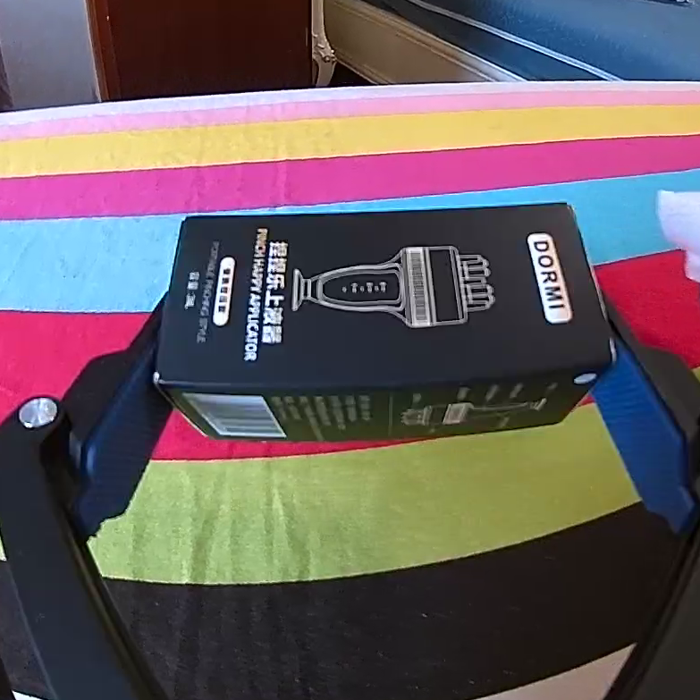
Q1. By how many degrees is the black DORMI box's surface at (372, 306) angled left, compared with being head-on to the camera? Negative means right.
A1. 1

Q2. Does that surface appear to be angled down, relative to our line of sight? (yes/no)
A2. No

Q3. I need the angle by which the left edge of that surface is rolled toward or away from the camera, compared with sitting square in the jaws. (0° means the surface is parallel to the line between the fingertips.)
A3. 0 deg

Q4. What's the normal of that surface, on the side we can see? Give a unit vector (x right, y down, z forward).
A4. [-0.04, -0.37, -0.93]

